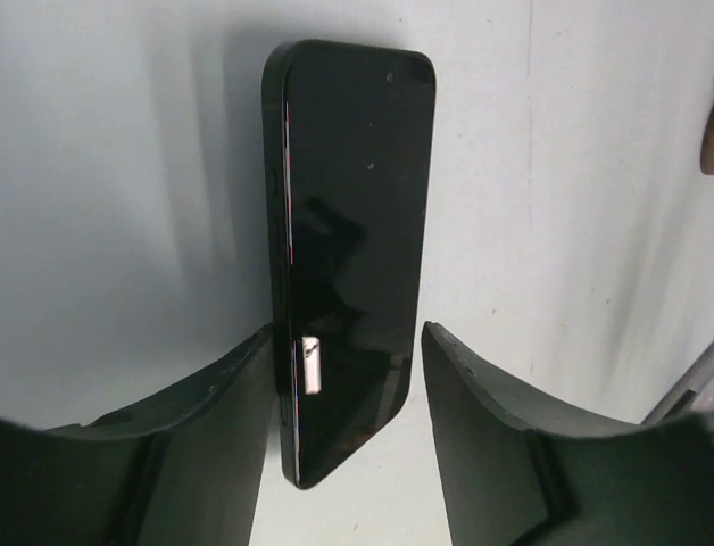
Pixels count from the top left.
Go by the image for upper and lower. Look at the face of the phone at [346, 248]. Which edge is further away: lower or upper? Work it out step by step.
Normal (right, down, forward): (0.68, 0.27, -0.68)
Result: lower
